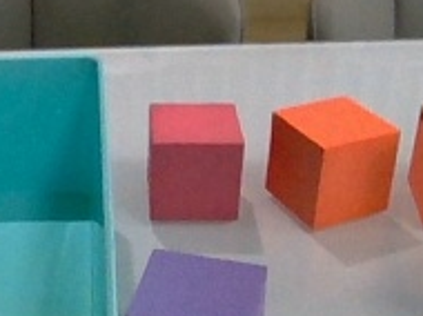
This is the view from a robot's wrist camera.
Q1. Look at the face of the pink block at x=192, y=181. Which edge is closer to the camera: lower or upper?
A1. Upper.

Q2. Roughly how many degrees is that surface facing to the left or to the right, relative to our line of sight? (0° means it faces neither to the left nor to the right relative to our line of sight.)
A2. Right by 4°.

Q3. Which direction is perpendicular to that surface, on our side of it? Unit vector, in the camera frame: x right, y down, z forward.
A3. (0.08, 0.51, -0.86)

